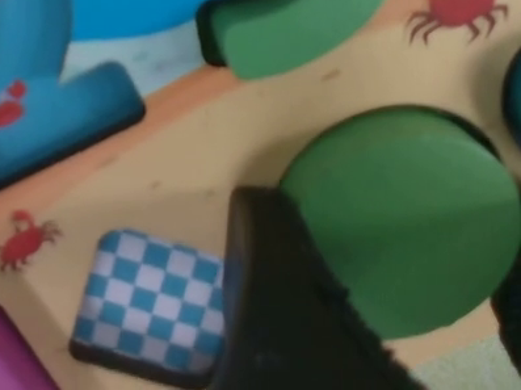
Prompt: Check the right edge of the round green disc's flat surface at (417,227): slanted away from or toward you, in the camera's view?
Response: Away.

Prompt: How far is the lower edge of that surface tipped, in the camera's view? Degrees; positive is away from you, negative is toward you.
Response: 31

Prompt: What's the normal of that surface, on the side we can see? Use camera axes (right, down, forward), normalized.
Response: [0.16, 0.47, -0.87]

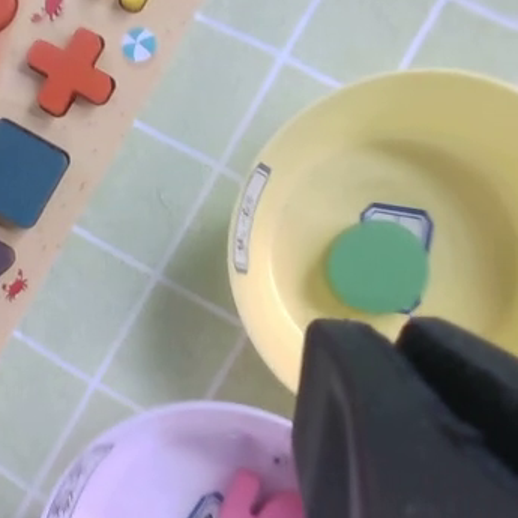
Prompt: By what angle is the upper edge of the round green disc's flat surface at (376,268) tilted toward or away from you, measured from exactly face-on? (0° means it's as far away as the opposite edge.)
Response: 3 deg away.

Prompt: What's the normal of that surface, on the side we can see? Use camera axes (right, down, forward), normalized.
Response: [0.00, -0.05, -1.00]

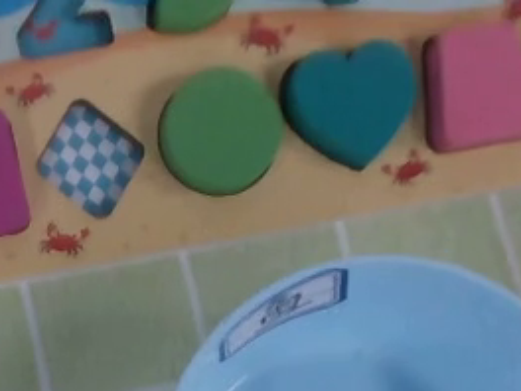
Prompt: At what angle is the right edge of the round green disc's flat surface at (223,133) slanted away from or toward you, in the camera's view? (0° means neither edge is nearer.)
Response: 11 deg away.

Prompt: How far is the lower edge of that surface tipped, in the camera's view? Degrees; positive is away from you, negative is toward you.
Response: -22

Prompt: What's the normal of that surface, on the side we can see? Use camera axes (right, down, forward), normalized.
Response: [0.21, -0.32, -0.93]

